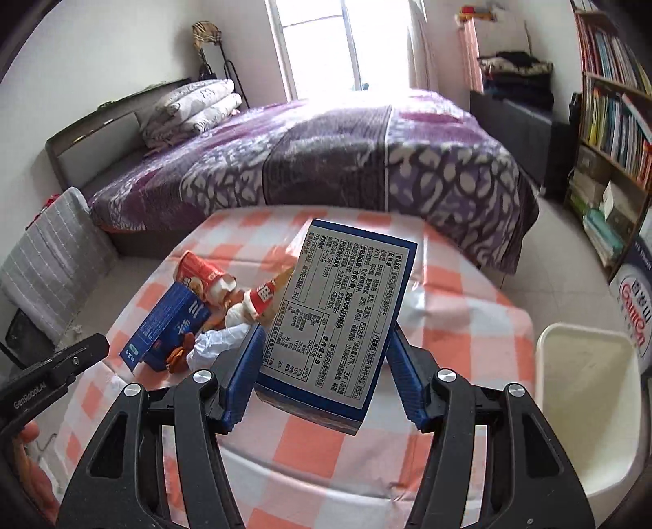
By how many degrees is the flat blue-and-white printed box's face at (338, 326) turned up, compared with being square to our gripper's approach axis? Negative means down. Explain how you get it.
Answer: Normal (right, down, forward): x=-0.22, y=-0.34, z=-0.91
Fingers: x=0.00, y=-0.25, z=0.97
Result: 35
